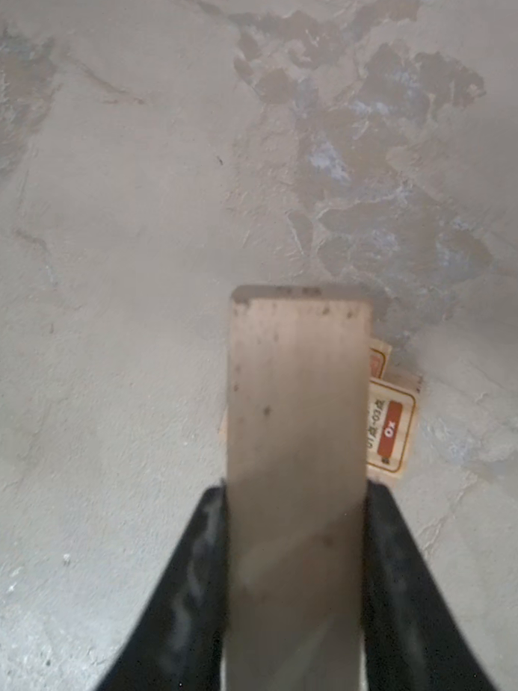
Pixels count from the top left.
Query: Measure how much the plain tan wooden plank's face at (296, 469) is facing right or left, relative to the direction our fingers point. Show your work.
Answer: Normal (right, down, forward): x=-0.06, y=0.18, z=-0.98
Fingers: x=0.05, y=-0.62, z=0.78
Result: 0°
